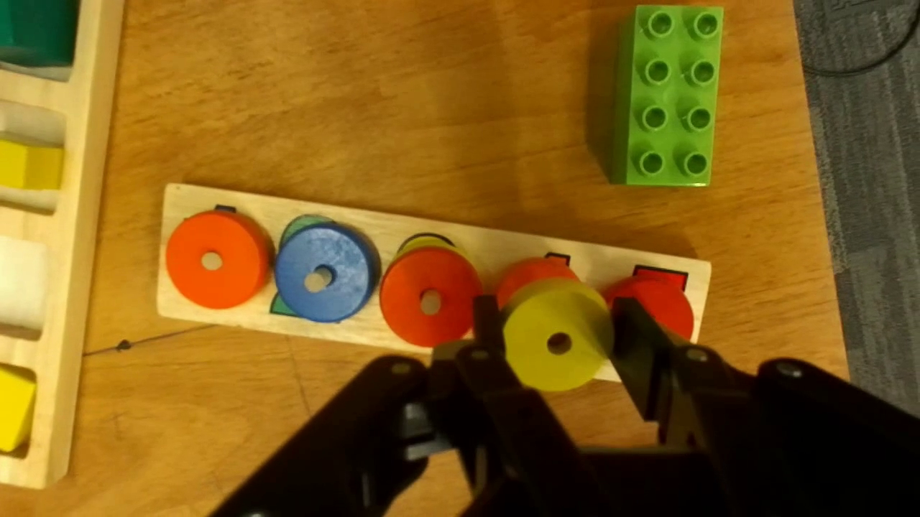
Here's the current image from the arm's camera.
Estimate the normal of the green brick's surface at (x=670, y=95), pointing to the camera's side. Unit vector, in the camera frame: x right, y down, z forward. (0.01, 0.11, -0.99)
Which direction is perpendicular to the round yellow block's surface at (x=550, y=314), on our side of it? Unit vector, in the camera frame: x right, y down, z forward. (-0.03, 0.21, -0.98)
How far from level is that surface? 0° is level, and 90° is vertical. 6 degrees
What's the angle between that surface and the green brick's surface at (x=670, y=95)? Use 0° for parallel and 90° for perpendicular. 7 degrees
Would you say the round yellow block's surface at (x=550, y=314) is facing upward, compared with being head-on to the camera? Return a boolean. false
